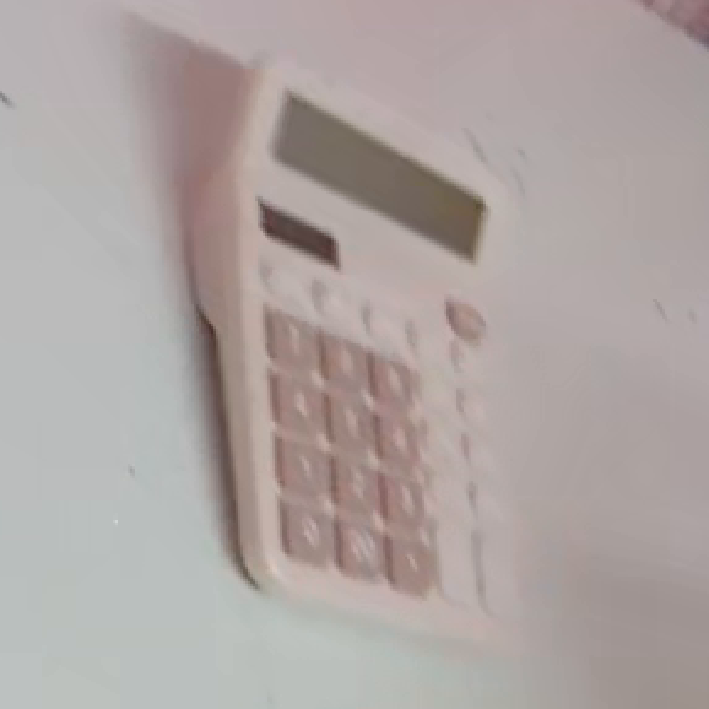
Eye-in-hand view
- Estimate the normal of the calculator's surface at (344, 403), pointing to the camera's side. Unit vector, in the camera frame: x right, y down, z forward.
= x=0.77, y=-0.31, z=-0.56
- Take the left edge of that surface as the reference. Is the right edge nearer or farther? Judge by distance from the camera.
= farther
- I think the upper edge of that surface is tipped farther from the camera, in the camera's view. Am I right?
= yes
